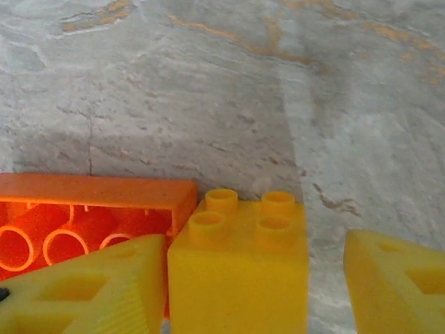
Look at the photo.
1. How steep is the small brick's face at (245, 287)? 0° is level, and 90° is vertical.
3°
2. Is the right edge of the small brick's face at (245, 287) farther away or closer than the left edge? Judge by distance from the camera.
closer
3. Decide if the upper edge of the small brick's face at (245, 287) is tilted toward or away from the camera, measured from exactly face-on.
toward
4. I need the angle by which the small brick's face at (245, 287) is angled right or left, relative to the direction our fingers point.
6° left
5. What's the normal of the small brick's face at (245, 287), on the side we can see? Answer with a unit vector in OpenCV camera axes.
x=-0.18, y=0.33, z=-0.93
